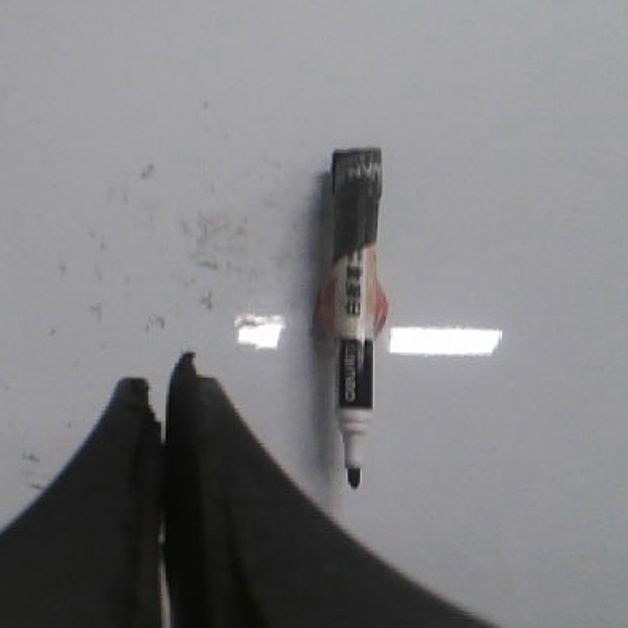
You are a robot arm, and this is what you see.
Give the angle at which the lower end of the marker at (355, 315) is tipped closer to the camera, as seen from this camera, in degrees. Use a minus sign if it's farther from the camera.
5
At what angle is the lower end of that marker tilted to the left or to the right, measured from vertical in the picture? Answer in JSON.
{"direction": "none", "degrees": 0}
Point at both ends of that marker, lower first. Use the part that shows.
(354, 487) and (356, 149)
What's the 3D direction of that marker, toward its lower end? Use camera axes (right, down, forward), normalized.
(-0.02, 1.00, -0.08)
